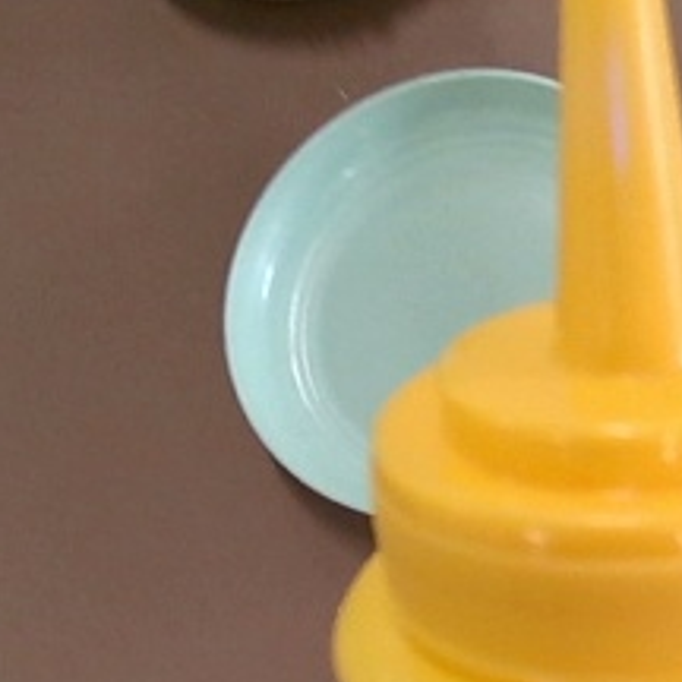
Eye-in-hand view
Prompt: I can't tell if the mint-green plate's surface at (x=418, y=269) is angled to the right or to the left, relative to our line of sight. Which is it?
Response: Left

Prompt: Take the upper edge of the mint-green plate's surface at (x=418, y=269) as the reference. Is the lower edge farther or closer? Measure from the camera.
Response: Closer

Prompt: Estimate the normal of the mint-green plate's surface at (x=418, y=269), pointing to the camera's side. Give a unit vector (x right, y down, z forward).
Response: x=-0.44, y=-0.34, z=-0.83

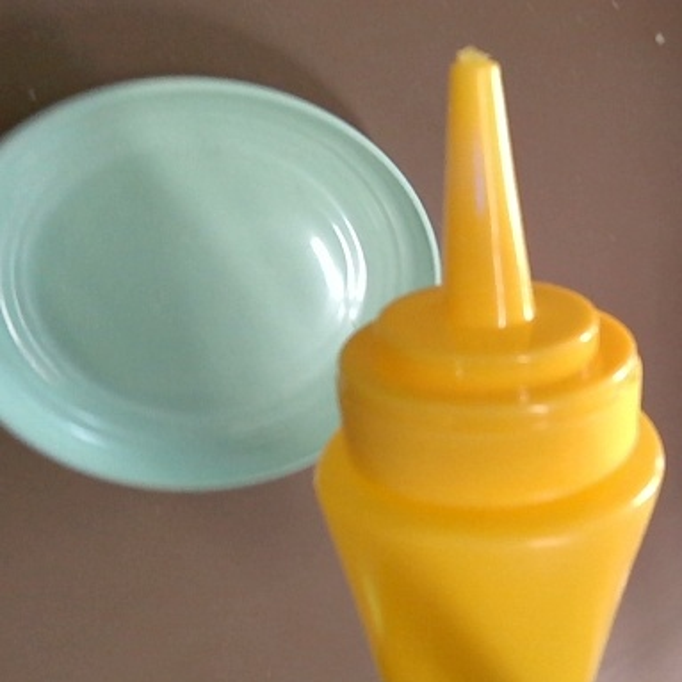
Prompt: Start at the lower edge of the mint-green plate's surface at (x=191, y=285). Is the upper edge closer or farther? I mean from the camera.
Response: Closer

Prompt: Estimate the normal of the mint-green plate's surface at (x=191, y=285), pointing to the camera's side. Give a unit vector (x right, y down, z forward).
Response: x=0.29, y=0.53, z=-0.80

